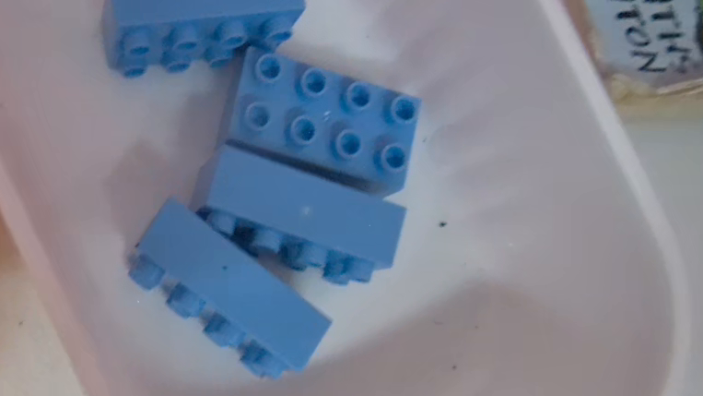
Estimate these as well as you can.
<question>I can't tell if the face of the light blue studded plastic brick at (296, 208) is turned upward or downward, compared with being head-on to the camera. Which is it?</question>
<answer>Up.</answer>
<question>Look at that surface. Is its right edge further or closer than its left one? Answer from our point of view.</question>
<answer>Further.</answer>
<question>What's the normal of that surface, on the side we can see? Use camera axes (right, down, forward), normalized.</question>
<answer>[0.43, -0.18, -0.89]</answer>
